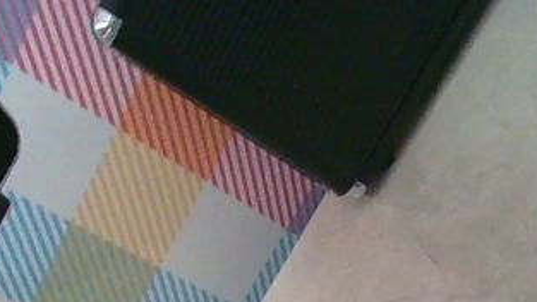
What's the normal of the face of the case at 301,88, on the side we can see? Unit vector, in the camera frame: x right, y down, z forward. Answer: x=0.29, y=0.17, z=-0.94
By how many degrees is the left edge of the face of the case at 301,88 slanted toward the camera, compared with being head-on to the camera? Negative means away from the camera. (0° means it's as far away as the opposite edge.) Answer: 20
